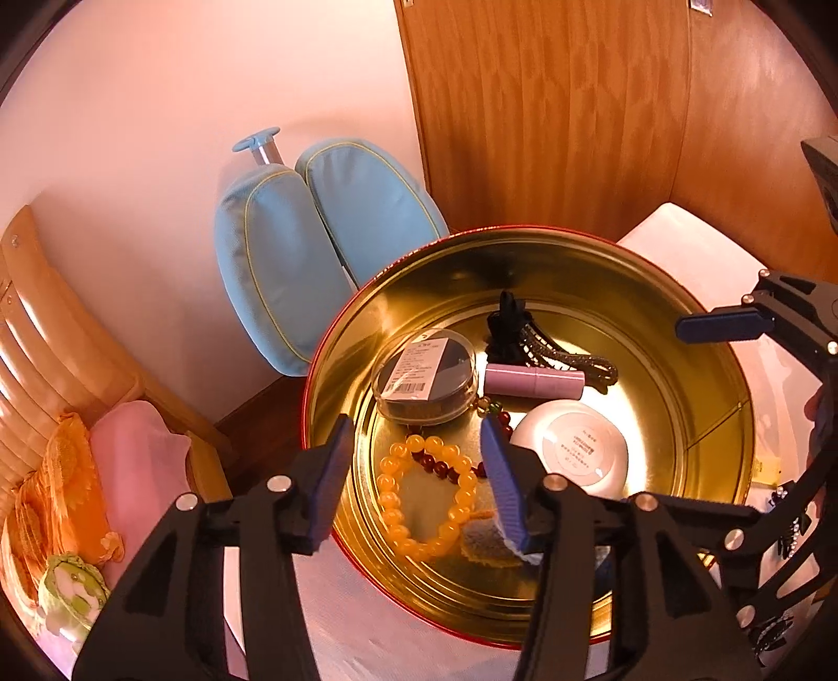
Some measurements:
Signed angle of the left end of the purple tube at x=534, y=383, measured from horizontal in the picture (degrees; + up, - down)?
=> 4
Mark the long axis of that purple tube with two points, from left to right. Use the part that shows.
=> x=484, y=379 and x=584, y=386
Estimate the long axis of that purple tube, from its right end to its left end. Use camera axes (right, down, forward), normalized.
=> x=-0.95, y=-0.06, z=0.31
